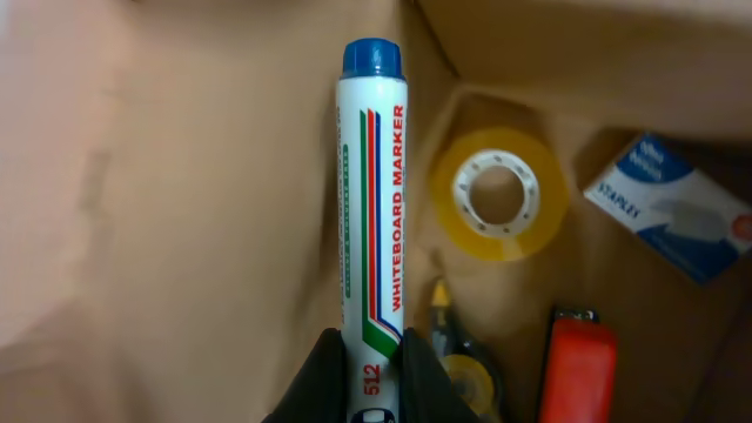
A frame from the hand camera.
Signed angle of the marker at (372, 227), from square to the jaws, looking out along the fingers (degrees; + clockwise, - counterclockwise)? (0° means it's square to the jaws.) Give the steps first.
Ends: upper (376, 39); lower (367, 422)
Axis, lower to upper (right, down, forward): (0.02, -0.99, -0.12)
Fingers: (0.01, -0.44, 0.90)
Result: 1
